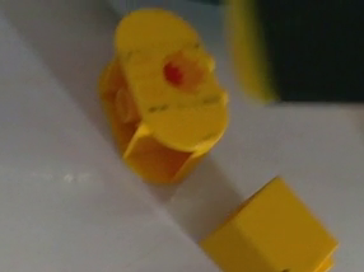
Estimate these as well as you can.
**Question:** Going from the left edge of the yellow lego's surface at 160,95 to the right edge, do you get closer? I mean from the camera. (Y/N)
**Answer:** N

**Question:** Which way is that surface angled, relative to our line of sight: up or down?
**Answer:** up

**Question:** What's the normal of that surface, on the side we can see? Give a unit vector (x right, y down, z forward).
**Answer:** x=0.35, y=-0.51, z=-0.79

